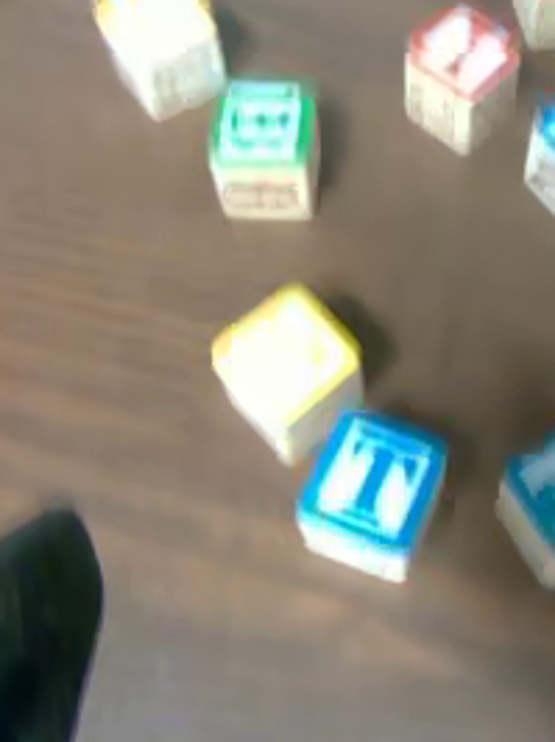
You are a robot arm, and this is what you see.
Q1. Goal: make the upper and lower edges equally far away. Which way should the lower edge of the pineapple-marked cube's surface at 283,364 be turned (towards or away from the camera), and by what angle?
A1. Turn it 22 degrees away from the camera.

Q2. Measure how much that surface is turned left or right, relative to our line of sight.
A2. 7 degrees left.

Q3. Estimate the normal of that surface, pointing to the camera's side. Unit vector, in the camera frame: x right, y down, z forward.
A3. (-0.11, -0.36, -0.93)

